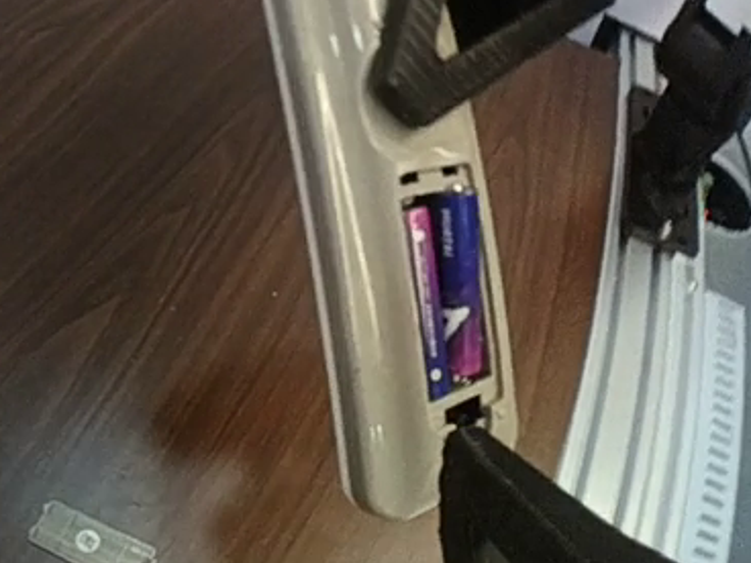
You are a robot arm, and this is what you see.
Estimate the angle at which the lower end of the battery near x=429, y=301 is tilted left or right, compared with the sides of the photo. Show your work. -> Ends: lower x=439, y=398; upper x=415, y=205
Result: Right by 7 degrees
